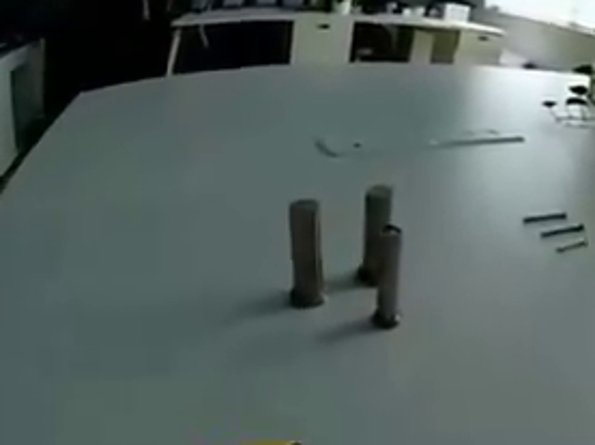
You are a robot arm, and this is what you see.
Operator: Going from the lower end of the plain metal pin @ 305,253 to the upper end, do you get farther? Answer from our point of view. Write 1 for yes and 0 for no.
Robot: 0
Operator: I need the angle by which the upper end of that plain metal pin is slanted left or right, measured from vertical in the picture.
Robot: 2° left
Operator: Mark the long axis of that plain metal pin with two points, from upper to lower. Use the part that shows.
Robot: 304,200 and 308,306
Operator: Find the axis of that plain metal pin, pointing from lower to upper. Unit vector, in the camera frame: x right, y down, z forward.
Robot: x=-0.03, y=-0.89, z=-0.46
